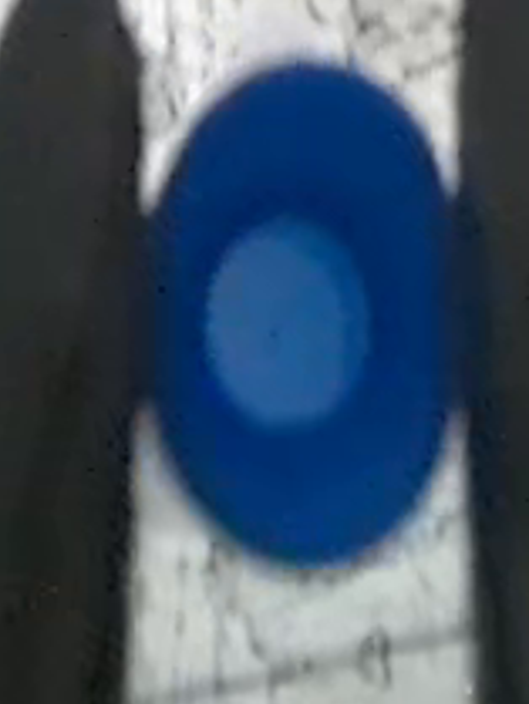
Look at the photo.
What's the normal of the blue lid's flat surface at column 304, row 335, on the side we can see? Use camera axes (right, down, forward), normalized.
x=-0.12, y=-0.03, z=-0.99
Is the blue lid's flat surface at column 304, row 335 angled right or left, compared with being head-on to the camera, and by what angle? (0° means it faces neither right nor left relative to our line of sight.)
6° left
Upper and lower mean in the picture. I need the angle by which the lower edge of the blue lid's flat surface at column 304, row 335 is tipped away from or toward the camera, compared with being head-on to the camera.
2° toward
